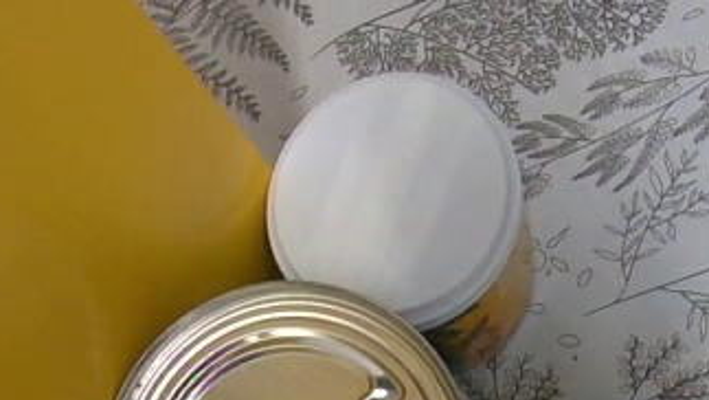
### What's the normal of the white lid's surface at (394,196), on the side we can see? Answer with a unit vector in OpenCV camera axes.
[-0.24, -0.36, -0.90]

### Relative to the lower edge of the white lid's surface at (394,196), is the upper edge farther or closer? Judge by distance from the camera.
farther

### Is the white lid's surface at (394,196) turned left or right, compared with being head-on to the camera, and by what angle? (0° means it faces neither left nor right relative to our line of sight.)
left by 12°

